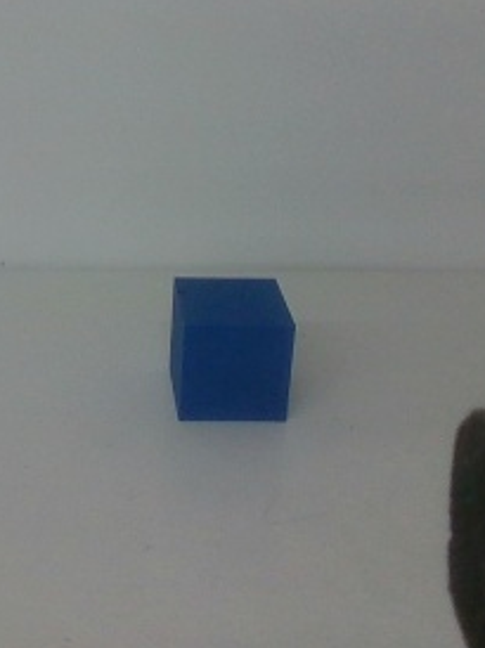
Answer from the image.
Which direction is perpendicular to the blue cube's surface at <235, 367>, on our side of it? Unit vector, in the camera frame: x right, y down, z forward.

(0.12, 0.51, -0.85)

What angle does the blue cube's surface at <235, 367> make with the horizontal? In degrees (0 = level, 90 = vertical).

86°

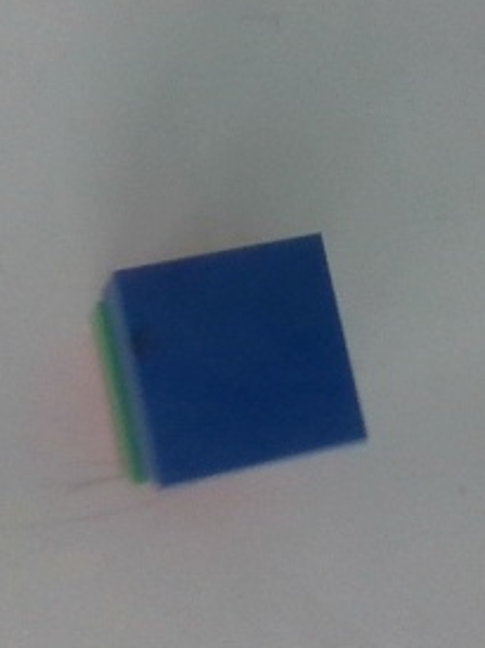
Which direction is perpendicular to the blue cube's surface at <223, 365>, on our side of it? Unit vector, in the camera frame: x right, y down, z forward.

(0.18, -0.05, -0.98)

